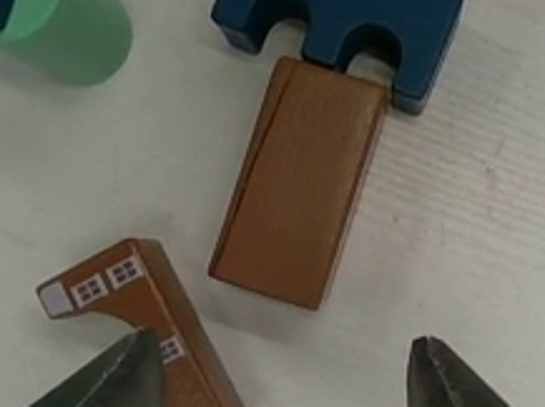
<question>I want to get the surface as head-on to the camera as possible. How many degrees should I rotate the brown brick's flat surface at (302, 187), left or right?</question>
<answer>Turn it 6° right</answer>
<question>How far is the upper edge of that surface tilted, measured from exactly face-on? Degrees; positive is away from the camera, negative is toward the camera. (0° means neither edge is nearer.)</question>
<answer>5</answer>
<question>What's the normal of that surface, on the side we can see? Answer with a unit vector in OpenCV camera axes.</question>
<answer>(-0.13, -0.06, -0.99)</answer>
